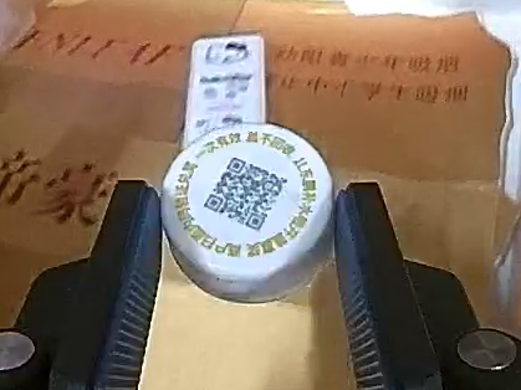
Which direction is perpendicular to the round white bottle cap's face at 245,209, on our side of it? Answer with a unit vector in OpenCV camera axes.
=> (-0.08, -0.44, -0.89)
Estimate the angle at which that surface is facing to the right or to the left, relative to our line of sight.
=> left by 6°
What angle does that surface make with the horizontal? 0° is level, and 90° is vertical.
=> 10°
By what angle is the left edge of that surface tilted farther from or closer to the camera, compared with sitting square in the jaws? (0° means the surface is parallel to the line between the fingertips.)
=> farther by 5°
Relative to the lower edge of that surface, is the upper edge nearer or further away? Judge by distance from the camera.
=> further away
